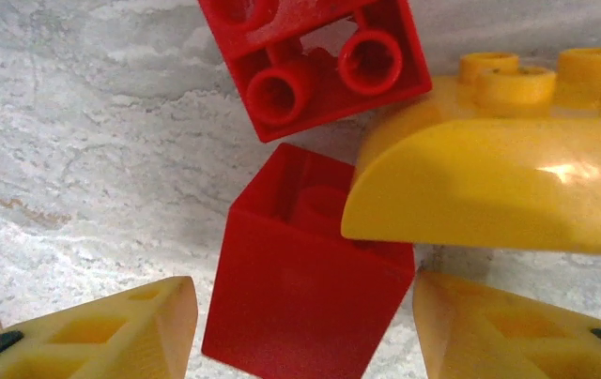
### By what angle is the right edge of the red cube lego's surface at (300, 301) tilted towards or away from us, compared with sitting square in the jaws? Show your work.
Normal (right, down, forward): (-0.22, 0.43, -0.88)
Line between the fingertips: (1.00, -0.02, -0.01)
Result: towards us by 13 degrees

